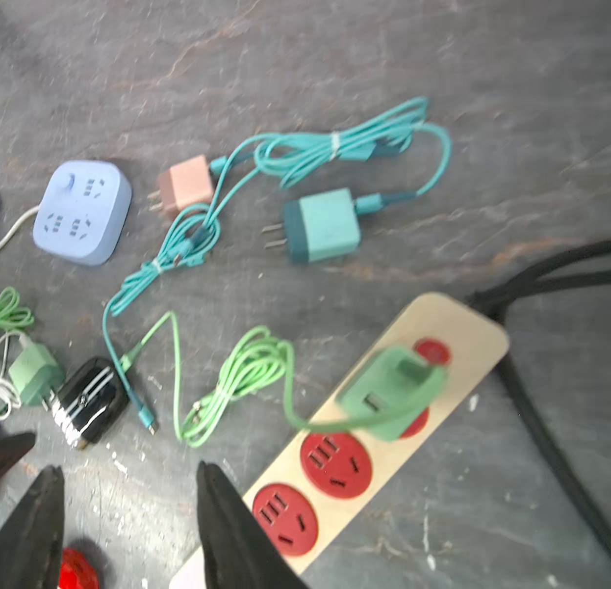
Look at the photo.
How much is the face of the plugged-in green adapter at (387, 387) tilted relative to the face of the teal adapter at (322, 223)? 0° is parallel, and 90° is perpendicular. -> 8°
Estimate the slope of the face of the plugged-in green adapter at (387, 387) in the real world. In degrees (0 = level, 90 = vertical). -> 5°
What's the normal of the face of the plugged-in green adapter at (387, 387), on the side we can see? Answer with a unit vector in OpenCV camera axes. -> [-0.08, -0.22, -0.97]
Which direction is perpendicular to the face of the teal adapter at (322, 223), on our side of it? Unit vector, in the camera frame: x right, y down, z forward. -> [0.06, -0.24, -0.97]
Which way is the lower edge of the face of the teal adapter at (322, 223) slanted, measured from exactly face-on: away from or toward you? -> Toward
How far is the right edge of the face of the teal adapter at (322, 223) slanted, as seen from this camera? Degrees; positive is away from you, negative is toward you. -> 5
